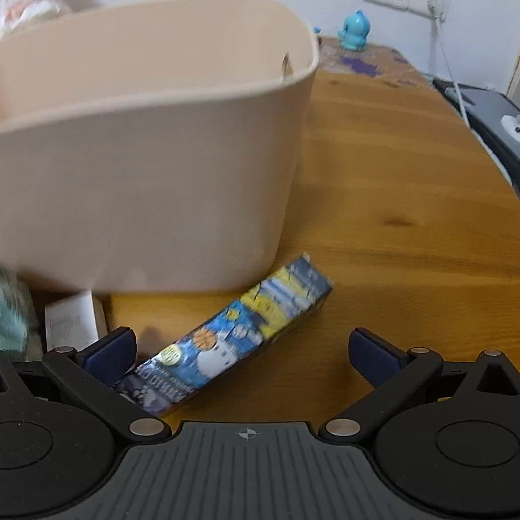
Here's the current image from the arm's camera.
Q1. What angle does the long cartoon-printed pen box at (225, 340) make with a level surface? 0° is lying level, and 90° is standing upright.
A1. 1°.

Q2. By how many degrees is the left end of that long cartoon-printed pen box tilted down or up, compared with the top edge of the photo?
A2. Down by 34°.

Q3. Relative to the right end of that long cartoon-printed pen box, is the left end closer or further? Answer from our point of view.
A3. Closer.

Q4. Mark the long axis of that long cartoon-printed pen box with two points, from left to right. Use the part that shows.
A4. (126, 404) and (321, 270)

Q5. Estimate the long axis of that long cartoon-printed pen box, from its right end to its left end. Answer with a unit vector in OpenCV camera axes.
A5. [-0.76, 0.49, -0.42]

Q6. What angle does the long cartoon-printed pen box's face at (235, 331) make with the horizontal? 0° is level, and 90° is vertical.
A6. 9°.

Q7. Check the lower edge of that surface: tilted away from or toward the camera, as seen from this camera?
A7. Toward the camera.

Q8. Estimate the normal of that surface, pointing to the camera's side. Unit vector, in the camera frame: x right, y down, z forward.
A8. [0.15, -0.48, -0.86]

